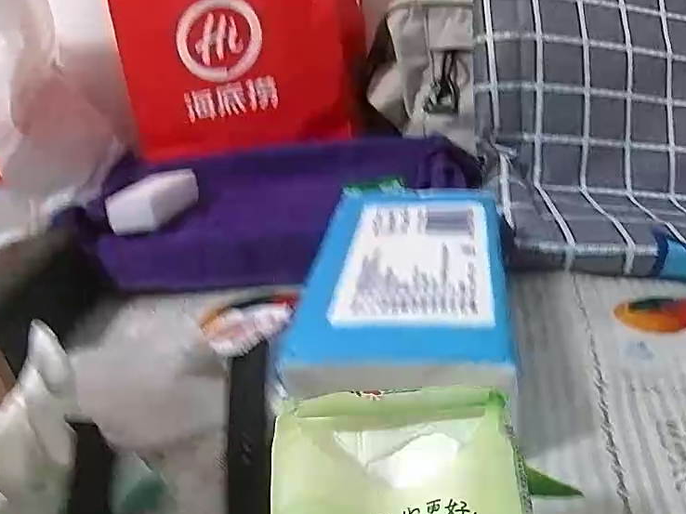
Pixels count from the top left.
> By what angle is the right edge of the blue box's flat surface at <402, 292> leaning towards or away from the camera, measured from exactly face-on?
8° towards
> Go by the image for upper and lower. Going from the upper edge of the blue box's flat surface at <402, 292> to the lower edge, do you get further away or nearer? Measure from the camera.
Nearer
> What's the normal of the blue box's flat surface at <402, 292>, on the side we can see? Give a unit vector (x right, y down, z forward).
x=-0.14, y=-0.87, z=-0.47
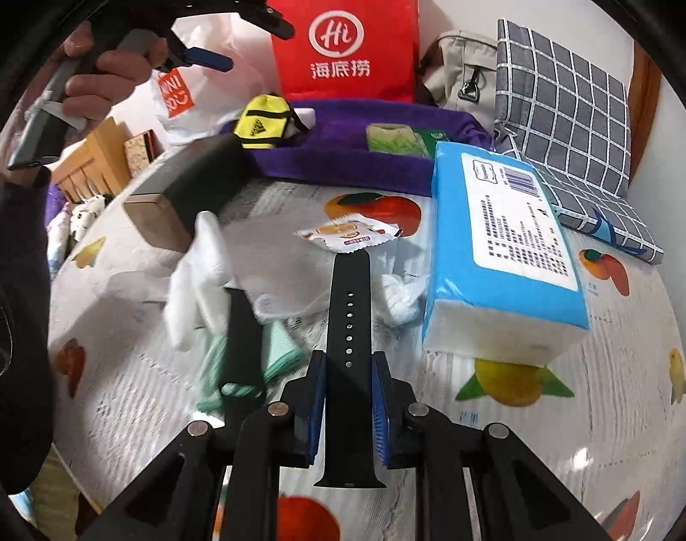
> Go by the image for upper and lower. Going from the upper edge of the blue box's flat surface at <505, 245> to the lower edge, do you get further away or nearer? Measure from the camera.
Nearer
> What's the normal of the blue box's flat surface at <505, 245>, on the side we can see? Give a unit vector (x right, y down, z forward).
x=-0.09, y=-0.61, z=-0.79
